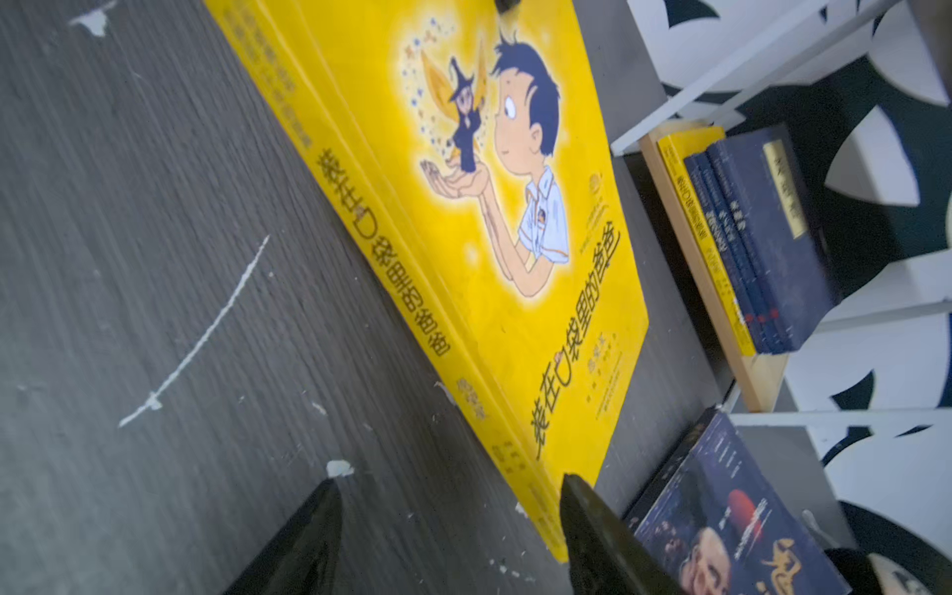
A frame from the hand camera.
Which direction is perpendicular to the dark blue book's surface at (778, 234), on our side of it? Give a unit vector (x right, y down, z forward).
x=0.48, y=-0.18, z=-0.86

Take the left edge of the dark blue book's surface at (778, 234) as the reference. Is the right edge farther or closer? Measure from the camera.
farther

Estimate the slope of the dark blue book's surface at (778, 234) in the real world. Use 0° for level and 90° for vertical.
9 degrees

